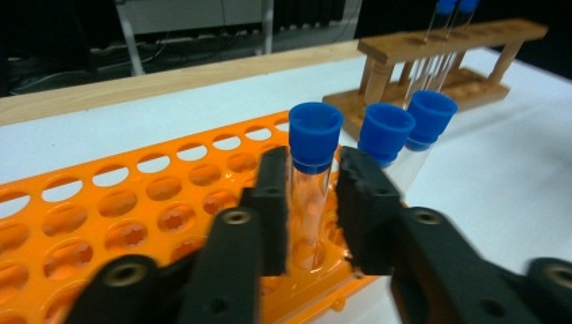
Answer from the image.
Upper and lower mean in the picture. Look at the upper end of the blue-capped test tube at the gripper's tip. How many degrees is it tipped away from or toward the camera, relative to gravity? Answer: Away by 8°
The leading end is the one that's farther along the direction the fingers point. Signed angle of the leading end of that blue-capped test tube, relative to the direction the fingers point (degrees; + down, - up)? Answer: 74
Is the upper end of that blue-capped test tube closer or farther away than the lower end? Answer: Closer
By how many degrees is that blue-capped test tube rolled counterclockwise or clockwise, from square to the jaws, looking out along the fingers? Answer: Clockwise by 2°
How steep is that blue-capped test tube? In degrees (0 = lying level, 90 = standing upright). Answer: 81°
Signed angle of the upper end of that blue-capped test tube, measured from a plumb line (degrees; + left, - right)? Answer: 4
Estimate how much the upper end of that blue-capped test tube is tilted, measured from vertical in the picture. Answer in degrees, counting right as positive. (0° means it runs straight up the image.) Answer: 6
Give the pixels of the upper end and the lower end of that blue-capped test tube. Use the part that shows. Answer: (317, 102) and (301, 268)
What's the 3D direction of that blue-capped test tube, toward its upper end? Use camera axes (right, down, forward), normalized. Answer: x=0.03, y=-0.84, z=-0.55
